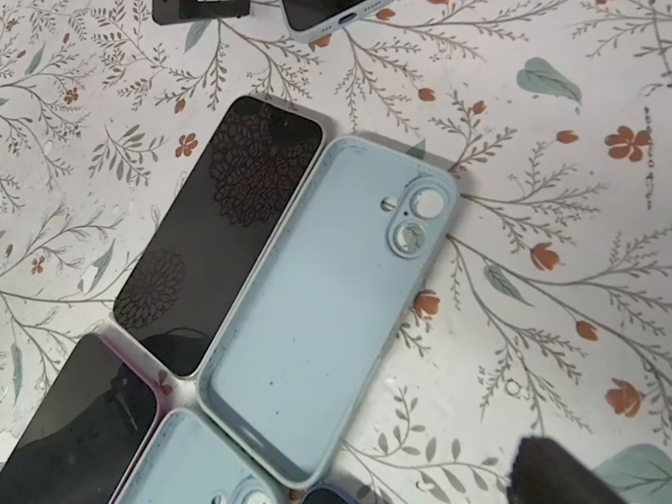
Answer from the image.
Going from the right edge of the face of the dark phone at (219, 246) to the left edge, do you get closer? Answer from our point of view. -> No.
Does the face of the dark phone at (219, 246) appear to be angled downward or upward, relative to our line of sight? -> Up.
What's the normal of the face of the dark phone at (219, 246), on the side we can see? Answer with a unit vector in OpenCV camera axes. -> [-0.31, -0.30, -0.90]
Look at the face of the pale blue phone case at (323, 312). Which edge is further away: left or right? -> Left.
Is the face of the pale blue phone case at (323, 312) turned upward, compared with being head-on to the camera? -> Yes.
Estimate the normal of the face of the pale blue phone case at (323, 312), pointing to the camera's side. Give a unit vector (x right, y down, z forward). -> [-0.31, -0.32, -0.90]
